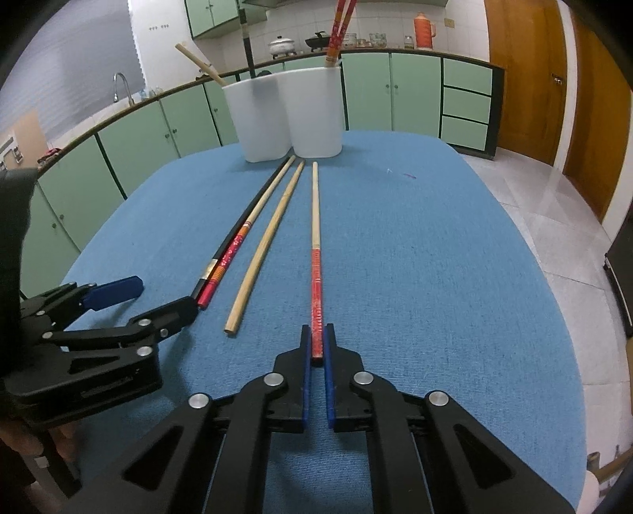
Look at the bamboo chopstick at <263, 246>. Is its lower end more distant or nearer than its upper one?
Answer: Nearer.
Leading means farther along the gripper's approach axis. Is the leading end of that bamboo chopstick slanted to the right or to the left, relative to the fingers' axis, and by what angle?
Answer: 10° right.
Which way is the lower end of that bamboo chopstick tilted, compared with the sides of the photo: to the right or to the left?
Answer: Left.
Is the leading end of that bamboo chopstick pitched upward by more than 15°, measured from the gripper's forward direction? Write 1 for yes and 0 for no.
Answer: 1
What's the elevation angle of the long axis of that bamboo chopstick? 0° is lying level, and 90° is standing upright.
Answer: 0°.
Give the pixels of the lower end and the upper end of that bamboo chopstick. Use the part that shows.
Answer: <228, 334> and <304, 161>
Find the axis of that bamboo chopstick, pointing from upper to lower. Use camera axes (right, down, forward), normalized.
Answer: (-0.15, 0.70, -0.70)
